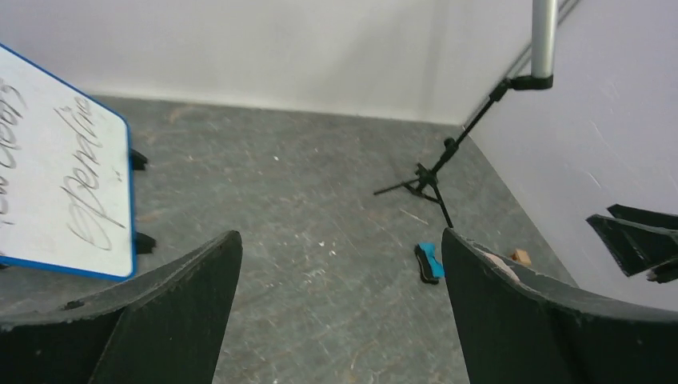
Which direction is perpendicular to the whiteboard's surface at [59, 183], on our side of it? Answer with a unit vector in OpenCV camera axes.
x=0.86, y=-0.48, z=-0.18
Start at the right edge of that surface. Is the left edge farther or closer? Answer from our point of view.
closer
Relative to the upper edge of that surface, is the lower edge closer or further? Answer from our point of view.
closer
